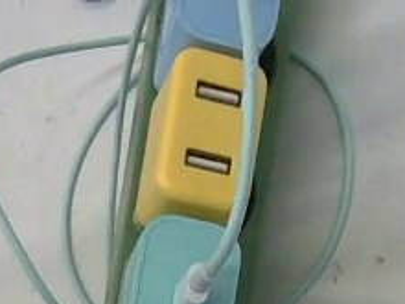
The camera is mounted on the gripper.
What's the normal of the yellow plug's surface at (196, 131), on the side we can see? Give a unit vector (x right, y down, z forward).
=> [0.20, -0.42, -0.89]
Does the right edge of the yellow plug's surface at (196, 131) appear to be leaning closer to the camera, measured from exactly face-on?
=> no
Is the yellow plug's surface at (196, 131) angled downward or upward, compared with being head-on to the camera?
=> up
